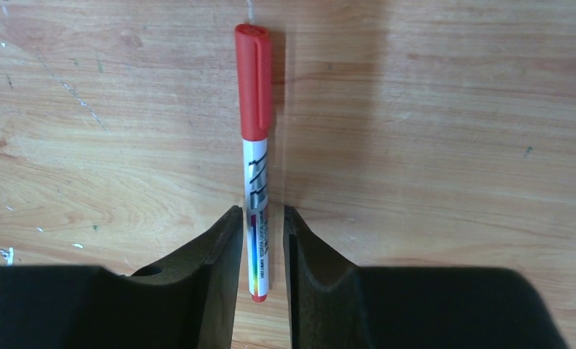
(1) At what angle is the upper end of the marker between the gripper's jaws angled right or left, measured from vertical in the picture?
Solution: Left by 1°
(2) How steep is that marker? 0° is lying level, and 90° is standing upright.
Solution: 1°
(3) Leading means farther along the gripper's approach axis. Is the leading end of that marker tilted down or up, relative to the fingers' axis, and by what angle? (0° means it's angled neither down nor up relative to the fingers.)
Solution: Up by 69°
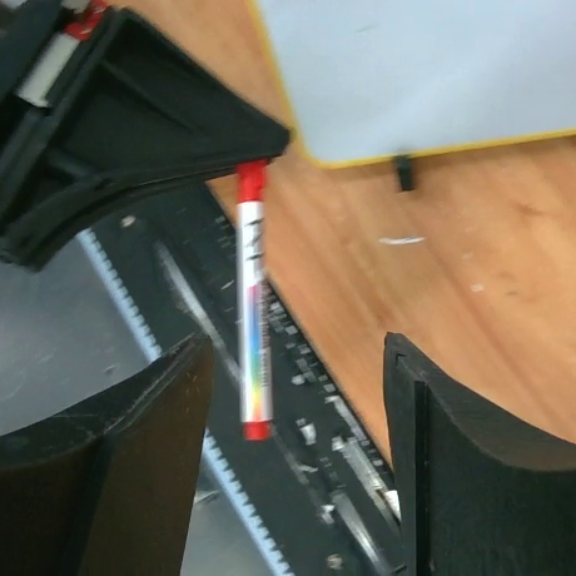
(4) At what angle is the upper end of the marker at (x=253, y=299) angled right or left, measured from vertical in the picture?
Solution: Left by 2°
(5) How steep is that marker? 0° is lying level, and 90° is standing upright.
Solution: 1°
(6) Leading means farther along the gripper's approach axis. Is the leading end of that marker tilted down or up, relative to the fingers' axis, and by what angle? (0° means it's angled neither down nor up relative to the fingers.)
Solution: Up by 34°
